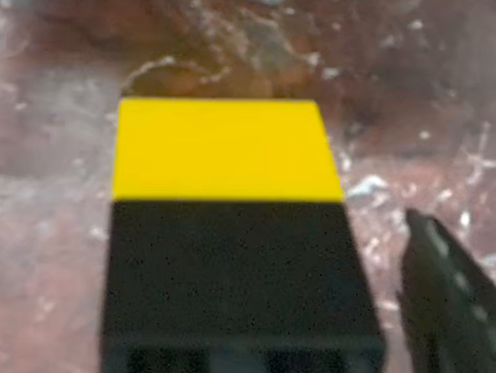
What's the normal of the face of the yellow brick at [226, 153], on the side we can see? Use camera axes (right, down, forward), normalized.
(0.09, -0.67, -0.74)
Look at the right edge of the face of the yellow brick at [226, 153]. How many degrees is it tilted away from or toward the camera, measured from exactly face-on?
5° away from the camera.
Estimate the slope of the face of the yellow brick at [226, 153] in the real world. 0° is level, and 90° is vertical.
86°.
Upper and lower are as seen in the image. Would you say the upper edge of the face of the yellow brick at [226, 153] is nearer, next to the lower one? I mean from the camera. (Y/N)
N
